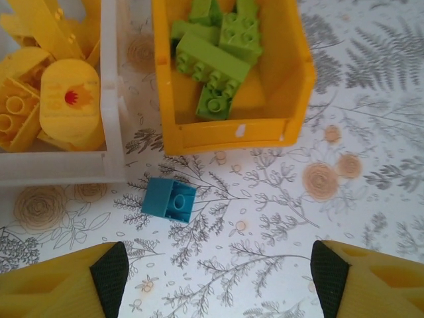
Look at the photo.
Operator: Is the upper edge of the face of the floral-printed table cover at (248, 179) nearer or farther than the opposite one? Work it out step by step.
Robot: Normal (right, down, forward): (0.18, -0.22, -0.96)
Result: farther
